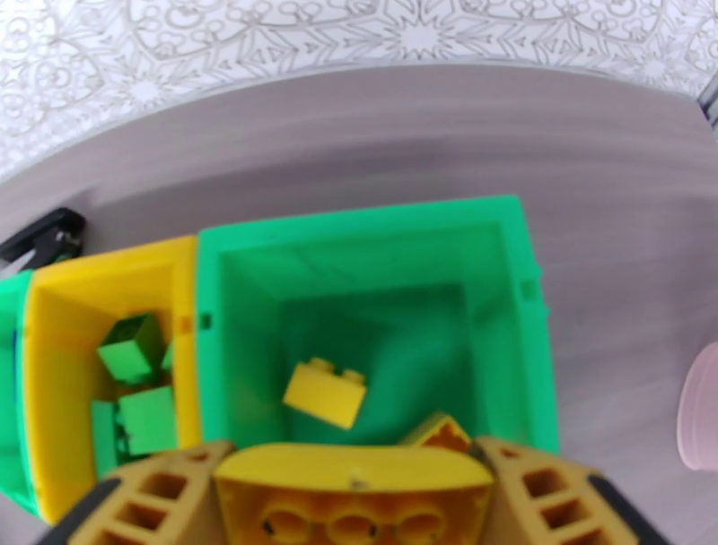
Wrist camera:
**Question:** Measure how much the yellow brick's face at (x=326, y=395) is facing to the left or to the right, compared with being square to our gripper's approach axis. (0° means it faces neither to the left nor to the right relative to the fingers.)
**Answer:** 9 deg left

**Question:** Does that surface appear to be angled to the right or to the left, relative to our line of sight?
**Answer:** left

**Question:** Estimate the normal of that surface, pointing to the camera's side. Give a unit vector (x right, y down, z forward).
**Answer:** [-0.11, -0.27, -0.96]

